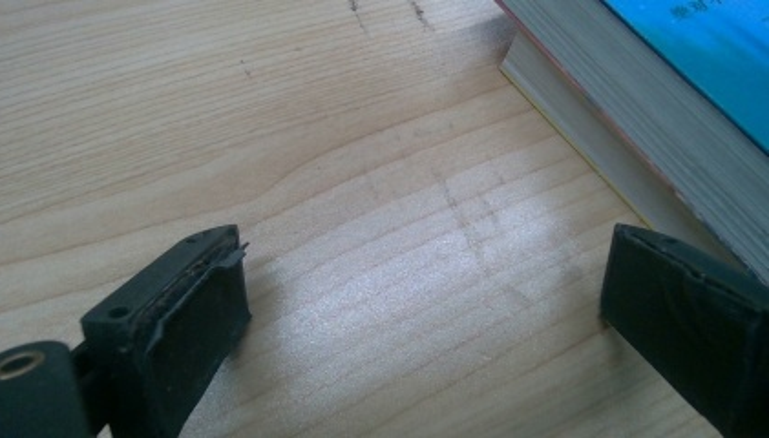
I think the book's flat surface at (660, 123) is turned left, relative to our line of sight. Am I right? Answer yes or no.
Yes.

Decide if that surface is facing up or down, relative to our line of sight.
Down.

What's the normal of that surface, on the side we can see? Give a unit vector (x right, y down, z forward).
[-0.87, 0.40, -0.27]

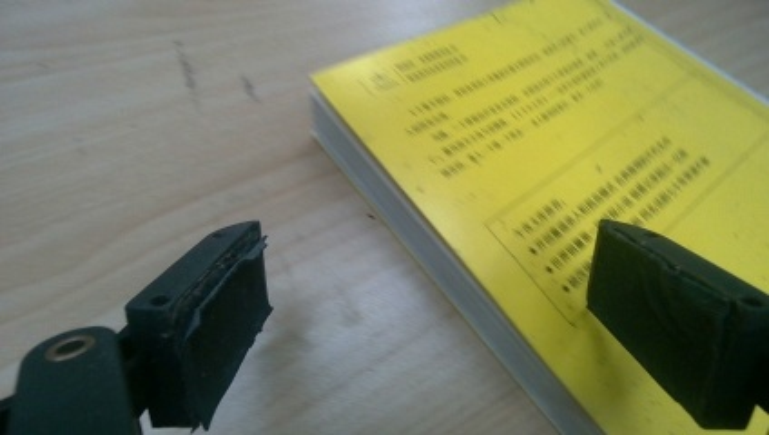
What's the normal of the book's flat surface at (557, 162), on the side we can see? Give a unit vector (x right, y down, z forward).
[0.14, -0.43, -0.89]

